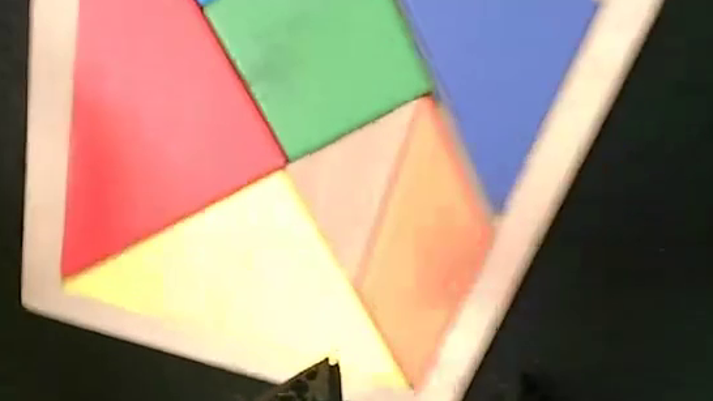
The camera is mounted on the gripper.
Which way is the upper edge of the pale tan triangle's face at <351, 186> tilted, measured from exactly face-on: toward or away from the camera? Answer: toward
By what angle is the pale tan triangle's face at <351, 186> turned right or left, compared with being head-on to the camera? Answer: left by 4°
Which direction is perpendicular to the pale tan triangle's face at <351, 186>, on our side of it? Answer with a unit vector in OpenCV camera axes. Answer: x=-0.07, y=0.29, z=-0.95
